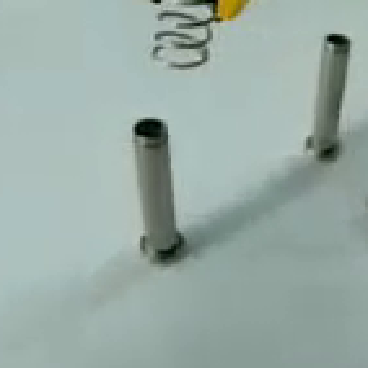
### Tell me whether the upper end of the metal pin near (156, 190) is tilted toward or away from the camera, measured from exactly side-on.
Toward.

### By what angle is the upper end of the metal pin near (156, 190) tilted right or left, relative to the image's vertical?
Left by 5 deg.

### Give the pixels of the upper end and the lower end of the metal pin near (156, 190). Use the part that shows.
(150, 120) and (163, 261)

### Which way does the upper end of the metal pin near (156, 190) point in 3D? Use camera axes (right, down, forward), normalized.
(-0.03, -0.72, -0.70)

